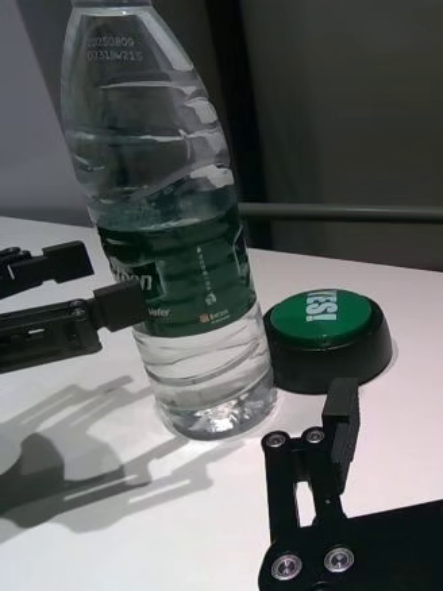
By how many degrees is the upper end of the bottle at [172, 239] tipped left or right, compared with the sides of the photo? 17° left
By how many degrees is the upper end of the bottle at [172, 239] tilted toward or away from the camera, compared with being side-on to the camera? 19° toward
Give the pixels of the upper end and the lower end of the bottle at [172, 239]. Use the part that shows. [97, 0] and [232, 435]
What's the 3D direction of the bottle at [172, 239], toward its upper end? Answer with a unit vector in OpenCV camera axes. [-0.22, -0.89, -0.39]
